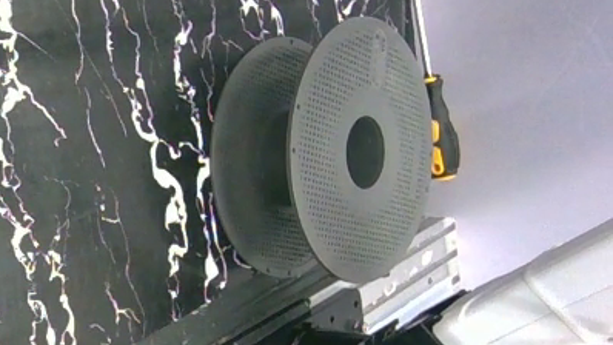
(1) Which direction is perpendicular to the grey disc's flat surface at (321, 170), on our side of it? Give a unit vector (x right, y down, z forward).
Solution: (0.86, -0.04, -0.52)
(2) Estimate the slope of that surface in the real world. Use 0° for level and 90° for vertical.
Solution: 0 degrees
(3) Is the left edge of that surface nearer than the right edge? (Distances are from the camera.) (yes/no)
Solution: Yes
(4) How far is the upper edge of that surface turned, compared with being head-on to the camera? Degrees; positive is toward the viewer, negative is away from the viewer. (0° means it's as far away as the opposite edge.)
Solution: -4
